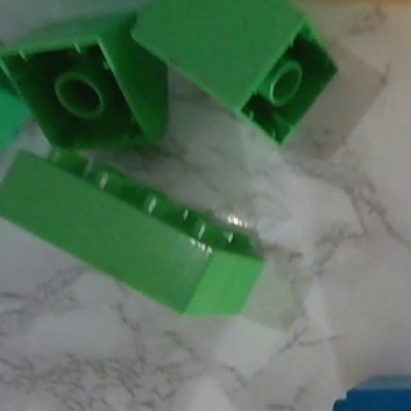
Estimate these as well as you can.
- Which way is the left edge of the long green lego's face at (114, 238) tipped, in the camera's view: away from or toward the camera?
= away
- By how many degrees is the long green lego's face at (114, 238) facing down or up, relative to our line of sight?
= up by 8 deg
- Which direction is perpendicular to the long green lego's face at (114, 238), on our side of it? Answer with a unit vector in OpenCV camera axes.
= [-0.48, -0.17, -0.86]
